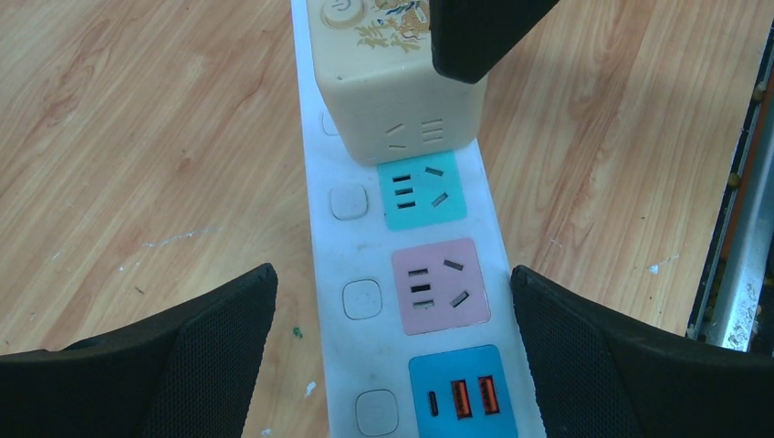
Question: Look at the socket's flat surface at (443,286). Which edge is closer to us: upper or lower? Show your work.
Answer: Normal (right, down, forward): [-0.12, -0.32, -0.94]
Result: Lower.

